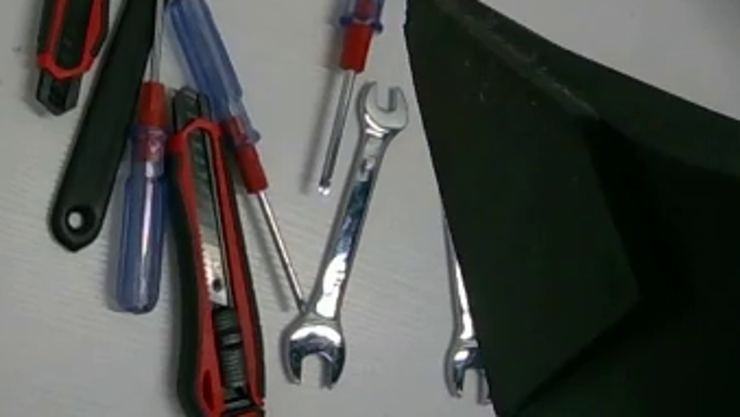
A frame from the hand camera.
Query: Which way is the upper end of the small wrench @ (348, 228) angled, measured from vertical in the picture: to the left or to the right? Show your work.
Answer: Ends: upper (389, 84); lower (304, 384)
Result: to the right
